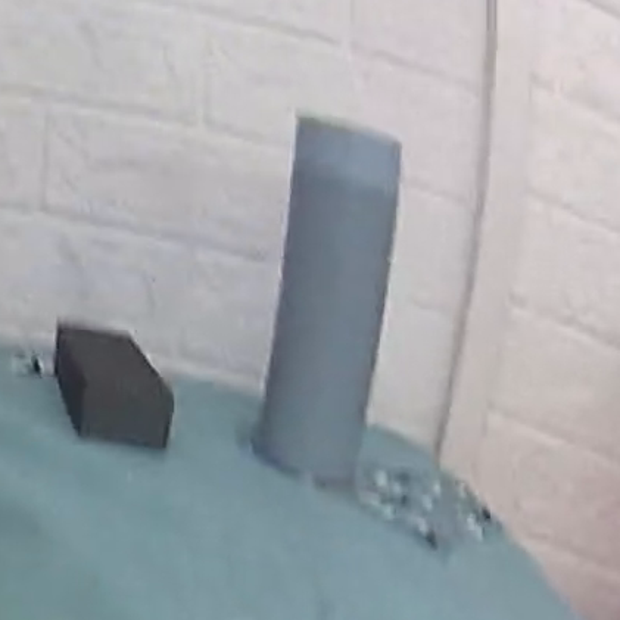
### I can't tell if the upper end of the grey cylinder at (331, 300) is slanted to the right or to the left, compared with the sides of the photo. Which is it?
to the right

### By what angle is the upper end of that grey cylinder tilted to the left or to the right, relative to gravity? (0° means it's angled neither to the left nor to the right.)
0 degrees

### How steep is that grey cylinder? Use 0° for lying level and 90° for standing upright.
89 degrees

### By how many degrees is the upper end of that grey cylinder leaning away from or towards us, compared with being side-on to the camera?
5 degrees towards us

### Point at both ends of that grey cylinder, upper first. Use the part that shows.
(350, 124) and (300, 475)

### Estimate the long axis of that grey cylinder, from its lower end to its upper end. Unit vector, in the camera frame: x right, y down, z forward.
(0.22, -0.97, -0.09)

